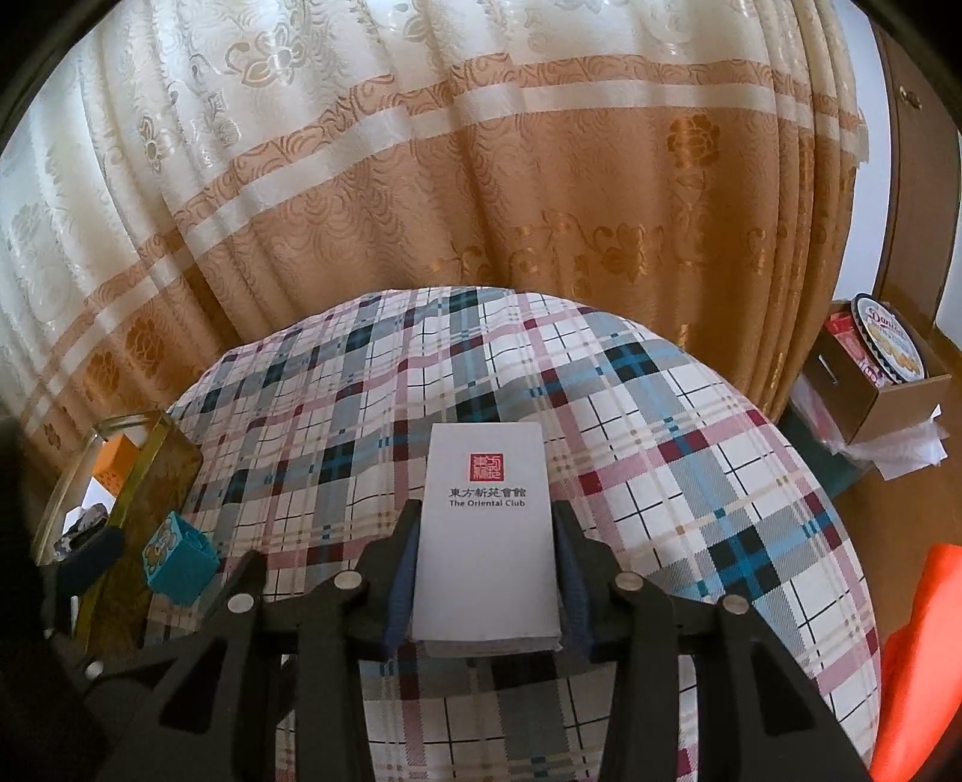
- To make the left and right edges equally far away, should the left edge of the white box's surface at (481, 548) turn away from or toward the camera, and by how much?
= turn it toward the camera by 2°
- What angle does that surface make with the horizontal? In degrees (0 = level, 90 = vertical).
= 16°
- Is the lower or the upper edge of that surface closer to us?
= lower
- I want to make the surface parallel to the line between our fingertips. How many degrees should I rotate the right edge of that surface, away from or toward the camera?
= turn it away from the camera by 1°
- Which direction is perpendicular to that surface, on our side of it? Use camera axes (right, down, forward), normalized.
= (-0.03, -0.70, -0.71)
